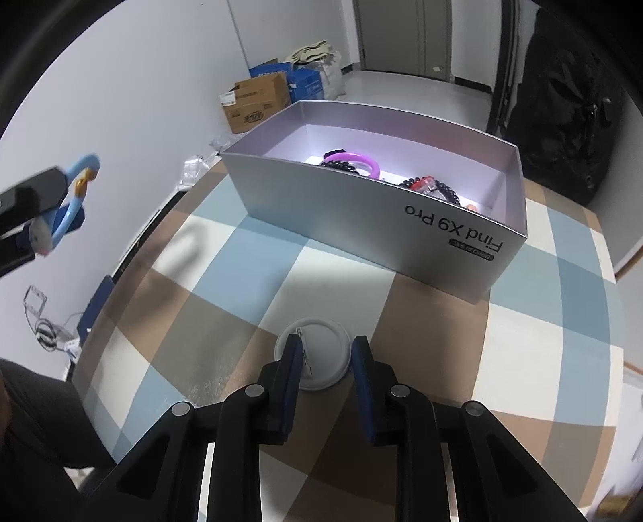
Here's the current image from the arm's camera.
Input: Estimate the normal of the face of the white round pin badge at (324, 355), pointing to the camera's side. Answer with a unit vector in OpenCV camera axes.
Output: x=-0.09, y=-0.54, z=-0.84
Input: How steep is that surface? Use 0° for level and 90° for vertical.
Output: 4 deg
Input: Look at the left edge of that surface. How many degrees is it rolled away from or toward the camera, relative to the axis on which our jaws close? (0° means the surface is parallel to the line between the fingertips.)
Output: 4 deg away
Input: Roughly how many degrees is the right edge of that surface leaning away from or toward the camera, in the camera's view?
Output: 5 deg toward
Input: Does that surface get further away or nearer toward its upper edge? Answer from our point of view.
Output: further away
